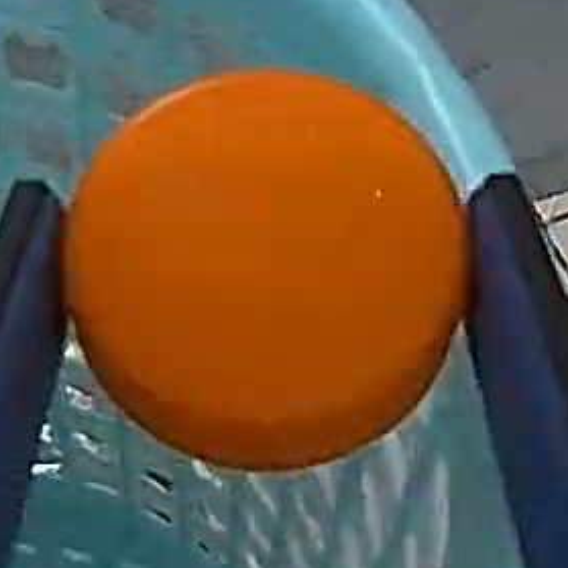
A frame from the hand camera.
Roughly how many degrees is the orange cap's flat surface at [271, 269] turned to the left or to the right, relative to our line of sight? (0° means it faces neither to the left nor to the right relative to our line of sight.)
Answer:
3° left.
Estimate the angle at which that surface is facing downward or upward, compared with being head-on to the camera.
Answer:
14° up.
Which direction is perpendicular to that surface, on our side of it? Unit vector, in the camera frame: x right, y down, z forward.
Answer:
(-0.04, -0.23, -0.97)
